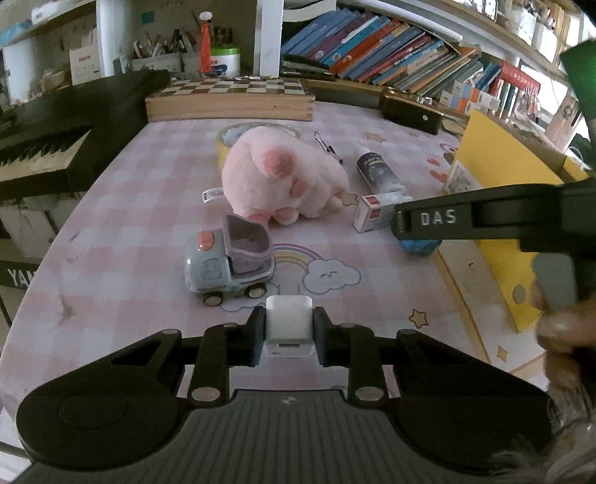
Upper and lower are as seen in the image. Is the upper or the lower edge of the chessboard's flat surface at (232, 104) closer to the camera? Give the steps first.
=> Normal (right, down, forward): (0.08, 0.60, -0.79)
Result: Upper.
